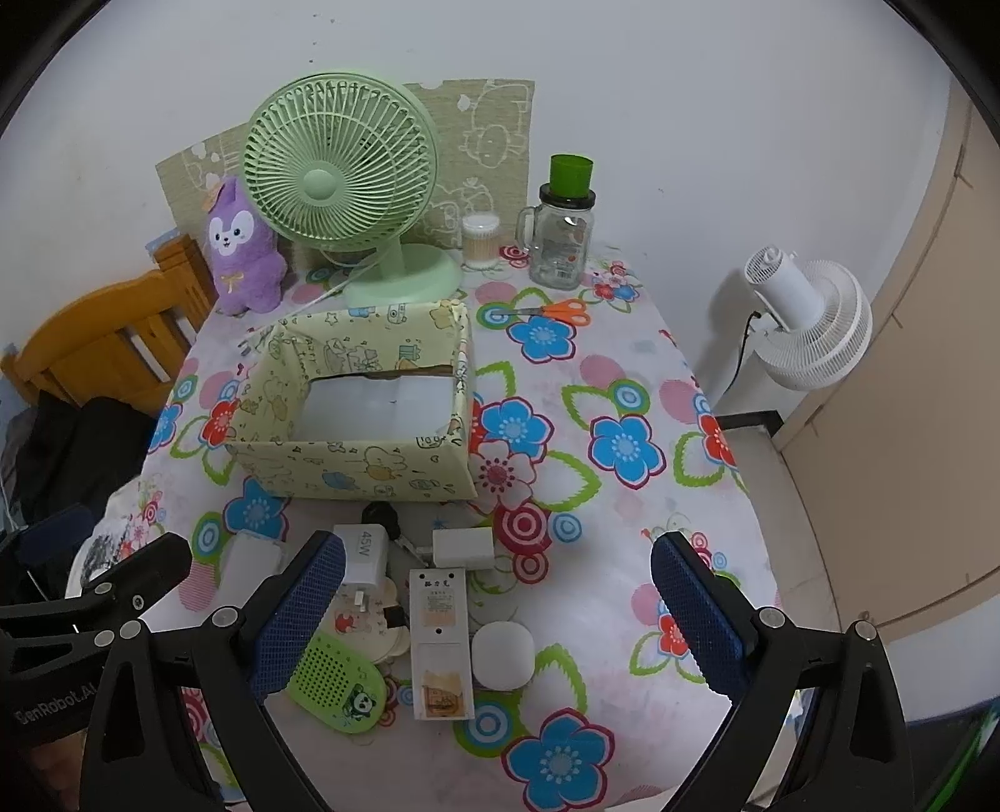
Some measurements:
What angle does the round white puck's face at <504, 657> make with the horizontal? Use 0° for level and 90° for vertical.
2 degrees.

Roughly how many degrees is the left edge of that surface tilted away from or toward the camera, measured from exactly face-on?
0 degrees.

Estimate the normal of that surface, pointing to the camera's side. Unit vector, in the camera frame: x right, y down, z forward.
x=0.00, y=-0.64, z=-0.77

